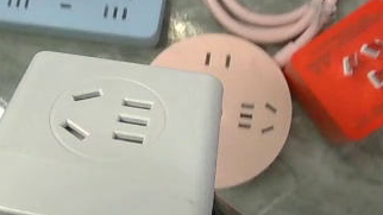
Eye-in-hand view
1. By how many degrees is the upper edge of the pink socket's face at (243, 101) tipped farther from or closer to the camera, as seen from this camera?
farther by 4 degrees
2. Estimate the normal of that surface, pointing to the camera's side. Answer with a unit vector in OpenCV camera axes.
[-0.05, -0.06, -1.00]
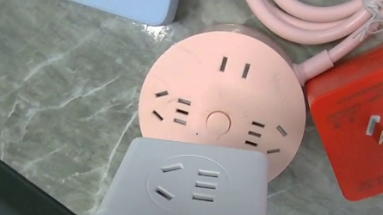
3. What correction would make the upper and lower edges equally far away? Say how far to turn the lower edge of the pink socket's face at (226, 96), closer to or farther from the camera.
turn it closer to the camera by 15 degrees
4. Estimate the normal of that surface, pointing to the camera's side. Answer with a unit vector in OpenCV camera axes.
[-0.20, 0.29, -0.93]
